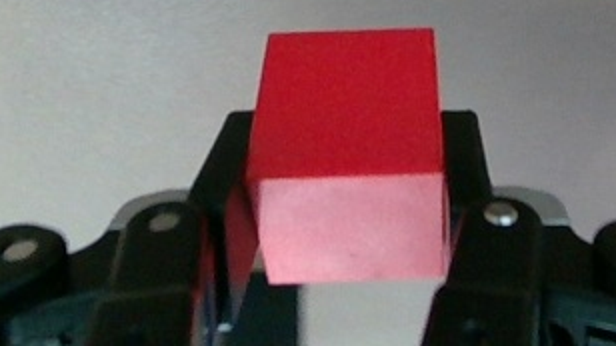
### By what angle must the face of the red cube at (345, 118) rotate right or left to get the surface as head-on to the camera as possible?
Turn it right by 6°.

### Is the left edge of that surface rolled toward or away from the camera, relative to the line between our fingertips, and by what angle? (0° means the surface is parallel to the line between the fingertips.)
Away from the camera by 2°.

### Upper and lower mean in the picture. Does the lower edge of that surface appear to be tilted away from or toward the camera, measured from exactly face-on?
Toward the camera.

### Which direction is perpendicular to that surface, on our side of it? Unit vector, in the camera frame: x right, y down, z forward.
[-0.11, -0.62, -0.77]

